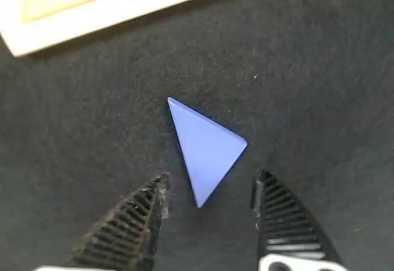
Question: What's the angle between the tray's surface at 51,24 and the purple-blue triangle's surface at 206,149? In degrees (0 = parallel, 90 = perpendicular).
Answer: 2 deg

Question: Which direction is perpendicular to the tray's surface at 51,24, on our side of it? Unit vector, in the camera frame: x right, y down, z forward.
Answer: x=0.12, y=0.36, z=-0.92

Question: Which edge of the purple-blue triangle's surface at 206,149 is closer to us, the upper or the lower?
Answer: Upper

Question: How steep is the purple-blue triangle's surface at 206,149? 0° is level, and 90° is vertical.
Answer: 1 deg

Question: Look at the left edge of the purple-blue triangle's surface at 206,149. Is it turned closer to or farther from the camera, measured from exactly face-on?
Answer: Closer

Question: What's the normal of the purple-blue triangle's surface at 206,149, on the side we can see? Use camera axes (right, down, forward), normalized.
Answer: x=0.11, y=0.40, z=-0.91

